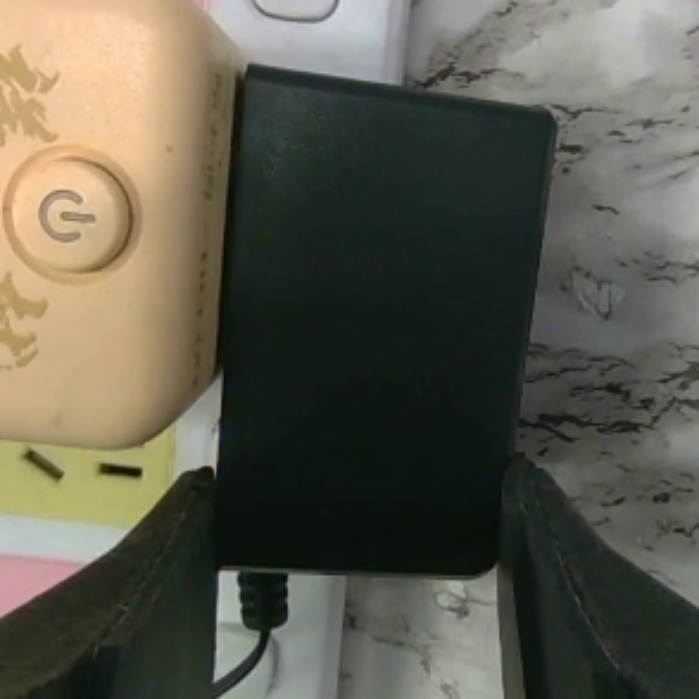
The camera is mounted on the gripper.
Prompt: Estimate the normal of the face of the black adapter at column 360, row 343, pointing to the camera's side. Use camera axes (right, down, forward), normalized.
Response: x=0.04, y=0.23, z=-0.97

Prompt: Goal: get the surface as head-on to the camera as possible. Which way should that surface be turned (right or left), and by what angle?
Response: turn it 3° left

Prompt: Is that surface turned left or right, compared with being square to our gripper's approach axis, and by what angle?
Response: 9° right

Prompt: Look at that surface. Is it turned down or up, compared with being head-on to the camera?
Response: down

